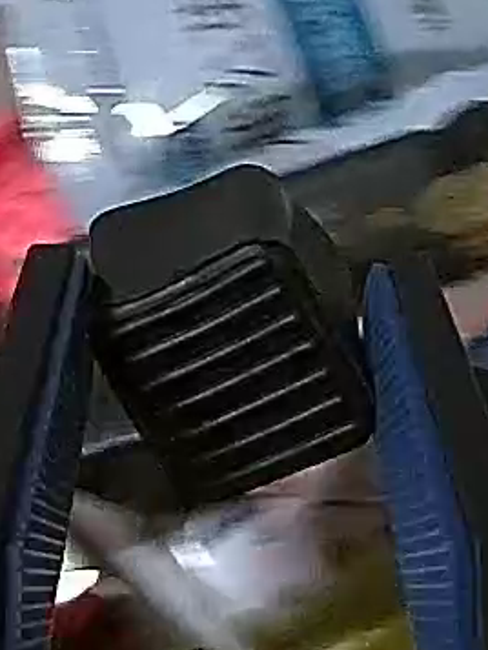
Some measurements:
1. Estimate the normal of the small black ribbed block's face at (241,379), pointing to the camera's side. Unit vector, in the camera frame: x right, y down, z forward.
[0.06, 0.47, -0.88]
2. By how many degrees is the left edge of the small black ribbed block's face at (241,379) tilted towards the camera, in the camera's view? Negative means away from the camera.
4
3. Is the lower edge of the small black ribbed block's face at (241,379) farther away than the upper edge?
yes
